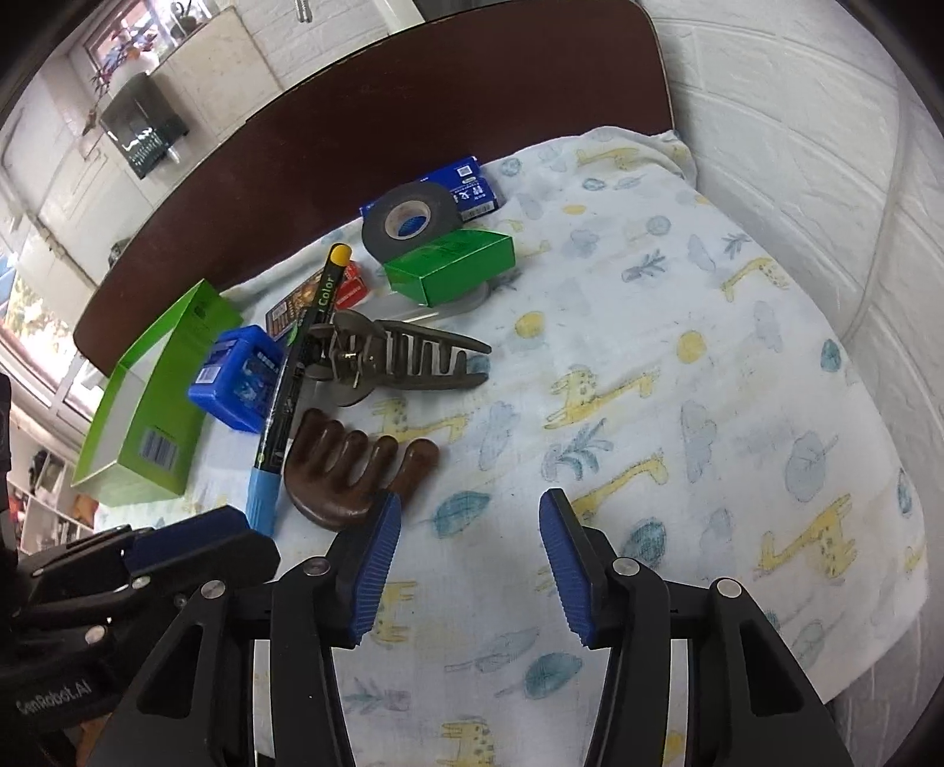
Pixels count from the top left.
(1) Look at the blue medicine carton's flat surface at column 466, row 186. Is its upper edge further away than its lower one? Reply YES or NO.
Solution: YES
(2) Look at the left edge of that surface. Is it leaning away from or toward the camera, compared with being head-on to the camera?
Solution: away from the camera
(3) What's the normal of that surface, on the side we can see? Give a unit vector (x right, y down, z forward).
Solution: [-0.19, -0.14, -0.97]
